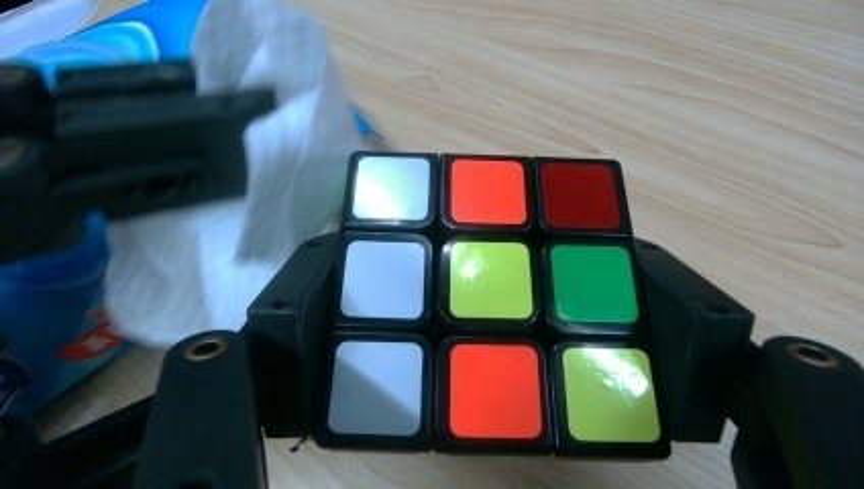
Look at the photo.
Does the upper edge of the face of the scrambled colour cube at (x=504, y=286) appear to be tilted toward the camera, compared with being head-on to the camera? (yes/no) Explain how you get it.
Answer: Normal (right, down, forward): [-0.01, -0.42, -0.91]
Result: no
